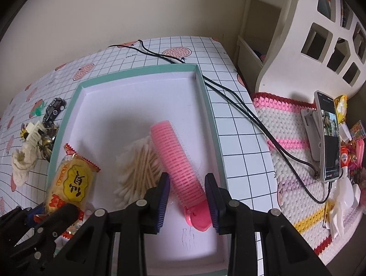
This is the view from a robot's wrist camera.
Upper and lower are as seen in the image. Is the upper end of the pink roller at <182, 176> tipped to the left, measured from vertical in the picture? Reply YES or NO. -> YES
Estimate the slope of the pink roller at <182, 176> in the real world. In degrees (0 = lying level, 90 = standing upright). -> 13 degrees.
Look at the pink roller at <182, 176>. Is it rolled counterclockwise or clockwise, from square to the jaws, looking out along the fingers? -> CCW.
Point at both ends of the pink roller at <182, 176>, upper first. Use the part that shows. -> <159, 122> and <207, 229>
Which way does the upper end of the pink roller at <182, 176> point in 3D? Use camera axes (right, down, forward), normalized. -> x=-0.40, y=-0.89, z=0.22
